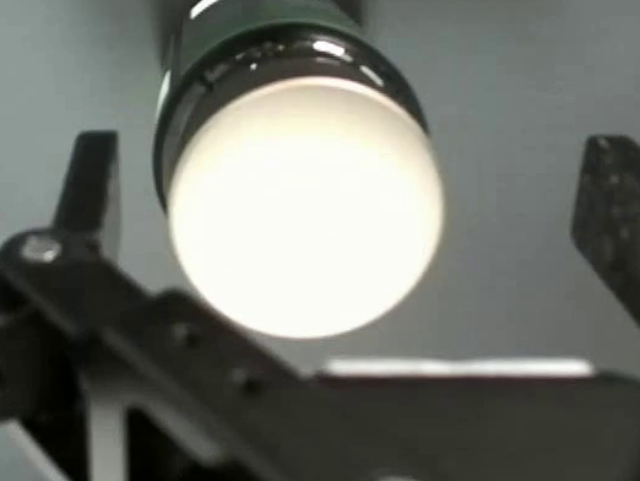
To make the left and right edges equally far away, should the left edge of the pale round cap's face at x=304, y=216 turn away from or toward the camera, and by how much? turn it away from the camera by 9 deg
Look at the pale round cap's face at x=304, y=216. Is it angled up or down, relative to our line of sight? down
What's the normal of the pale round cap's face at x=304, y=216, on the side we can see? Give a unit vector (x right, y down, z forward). (0.17, 0.35, -0.92)
